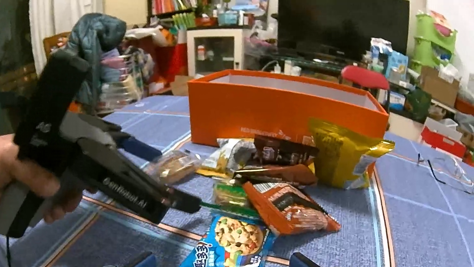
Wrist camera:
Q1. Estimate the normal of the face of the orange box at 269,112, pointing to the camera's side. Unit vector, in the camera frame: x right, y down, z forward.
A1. (-0.35, 0.35, -0.87)

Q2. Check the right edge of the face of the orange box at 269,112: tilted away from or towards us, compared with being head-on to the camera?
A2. Towards.

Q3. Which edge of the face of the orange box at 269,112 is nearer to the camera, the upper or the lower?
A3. Upper.

